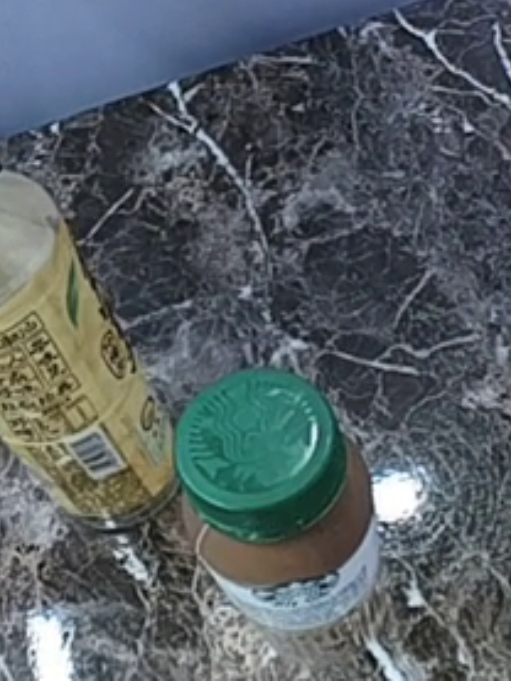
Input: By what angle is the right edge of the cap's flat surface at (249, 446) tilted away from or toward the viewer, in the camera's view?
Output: Toward by 12 degrees
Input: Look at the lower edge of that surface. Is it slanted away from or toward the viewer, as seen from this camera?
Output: Toward
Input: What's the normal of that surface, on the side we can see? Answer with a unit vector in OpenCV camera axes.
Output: x=-0.19, y=-0.52, z=-0.83
